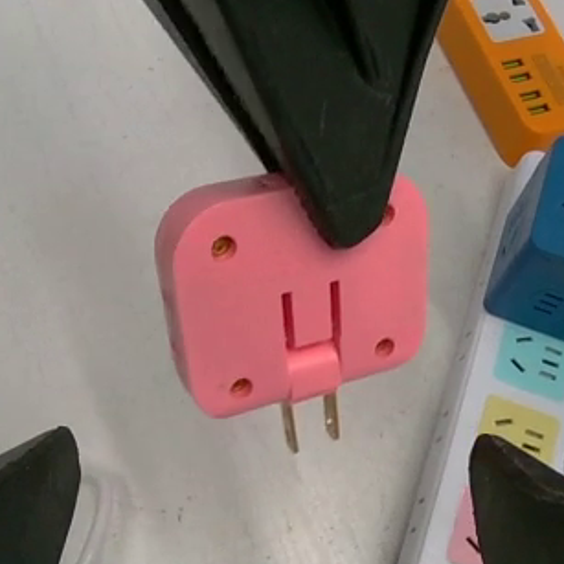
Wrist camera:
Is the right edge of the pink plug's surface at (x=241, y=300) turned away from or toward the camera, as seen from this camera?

away from the camera

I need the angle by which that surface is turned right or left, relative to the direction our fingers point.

right by 25 deg

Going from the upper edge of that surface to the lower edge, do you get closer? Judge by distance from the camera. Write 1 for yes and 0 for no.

0

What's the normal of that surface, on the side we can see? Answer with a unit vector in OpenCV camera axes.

(0.38, 0.34, -0.86)

